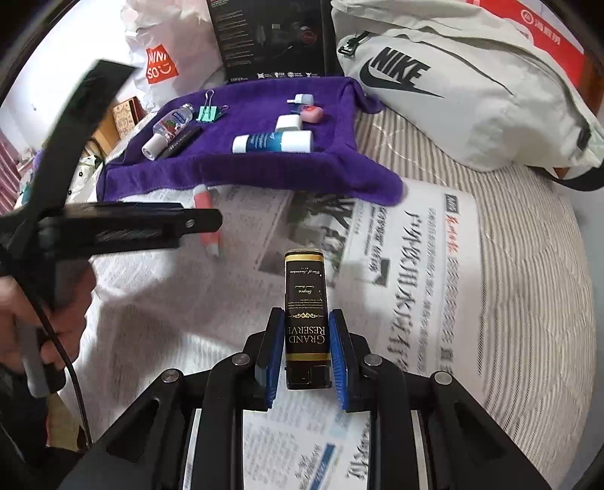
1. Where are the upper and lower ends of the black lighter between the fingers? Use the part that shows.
(306, 249) and (309, 389)
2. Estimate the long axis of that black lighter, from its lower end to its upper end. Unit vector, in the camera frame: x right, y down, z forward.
(-0.01, -0.87, 0.50)
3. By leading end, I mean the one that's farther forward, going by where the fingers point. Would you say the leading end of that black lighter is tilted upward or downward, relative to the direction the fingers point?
Up
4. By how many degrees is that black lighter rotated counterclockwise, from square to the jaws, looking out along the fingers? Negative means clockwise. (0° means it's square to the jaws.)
1
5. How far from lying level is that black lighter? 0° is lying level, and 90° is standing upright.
1 degree
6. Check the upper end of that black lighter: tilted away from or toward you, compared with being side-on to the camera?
Away
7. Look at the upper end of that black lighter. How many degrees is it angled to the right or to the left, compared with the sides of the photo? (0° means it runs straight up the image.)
1 degree left
